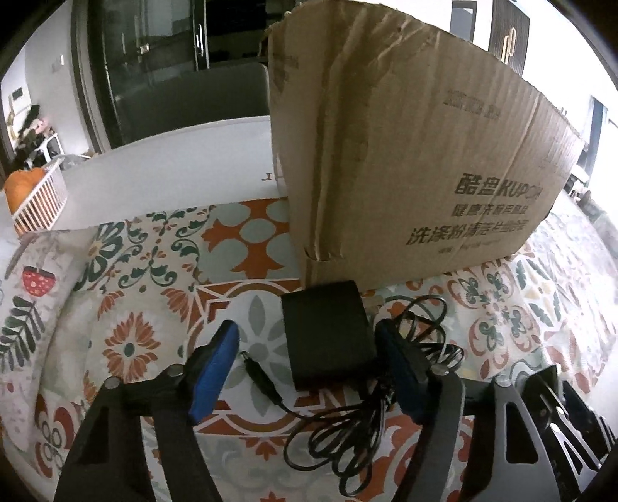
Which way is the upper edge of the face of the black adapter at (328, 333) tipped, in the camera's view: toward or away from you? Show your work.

Normal (right, down, forward): [0.00, -0.63, -0.78]
Result: Away

